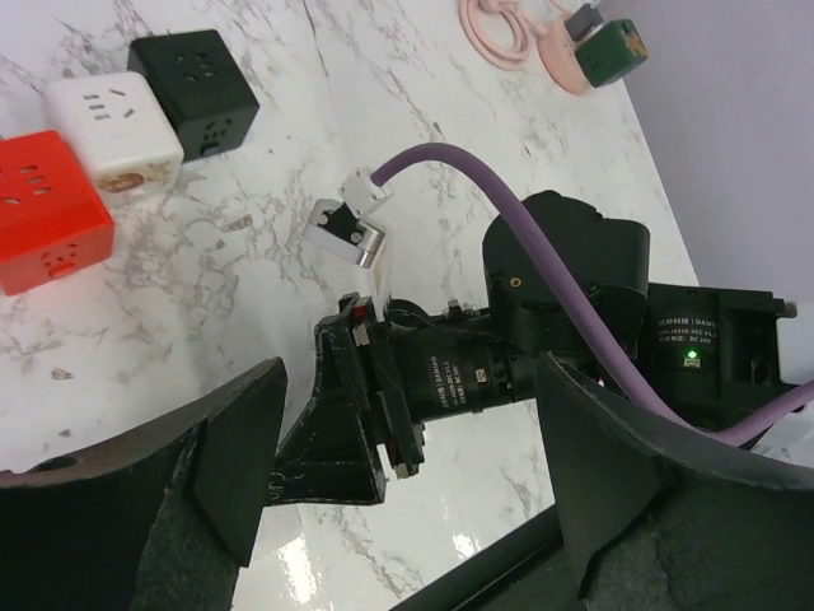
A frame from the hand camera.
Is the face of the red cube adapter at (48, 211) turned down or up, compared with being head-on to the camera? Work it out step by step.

Normal (right, down, forward): x=0.53, y=-0.25, z=-0.81
Result: up

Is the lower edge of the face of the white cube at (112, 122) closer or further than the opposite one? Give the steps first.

Normal (right, down, forward): x=0.53, y=-0.24, z=-0.81
Result: closer

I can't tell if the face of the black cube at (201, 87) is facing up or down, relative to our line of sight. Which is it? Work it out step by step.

Normal (right, down, forward): x=0.53, y=-0.27, z=-0.80
Result: up

